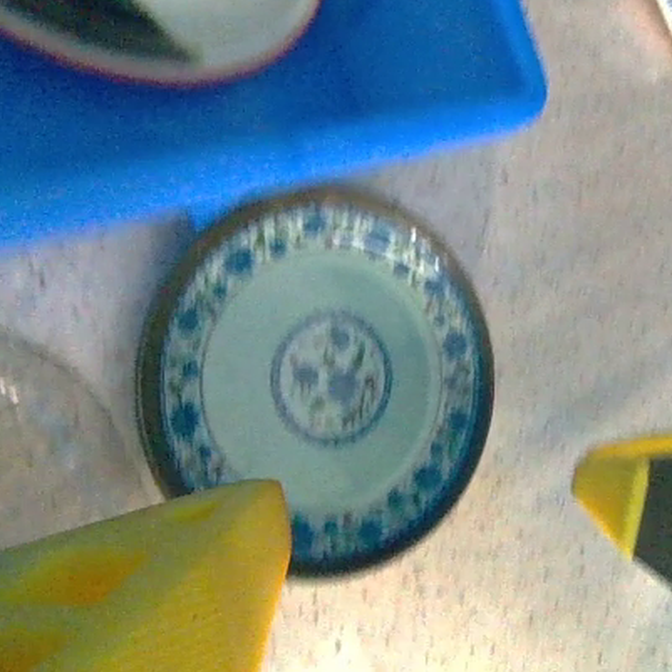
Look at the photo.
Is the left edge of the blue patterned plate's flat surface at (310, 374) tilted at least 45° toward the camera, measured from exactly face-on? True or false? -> false
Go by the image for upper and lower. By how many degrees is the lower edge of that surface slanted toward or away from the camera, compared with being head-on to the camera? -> toward by 2°
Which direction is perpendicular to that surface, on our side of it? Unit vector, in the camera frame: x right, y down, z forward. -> x=0.46, y=-0.09, z=-0.88
